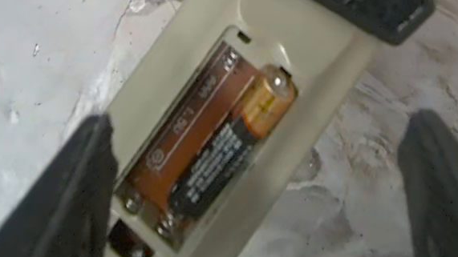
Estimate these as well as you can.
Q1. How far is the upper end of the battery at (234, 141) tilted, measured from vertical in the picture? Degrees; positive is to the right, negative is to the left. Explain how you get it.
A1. Ends: upper (287, 73); lower (175, 217)
Result: 38

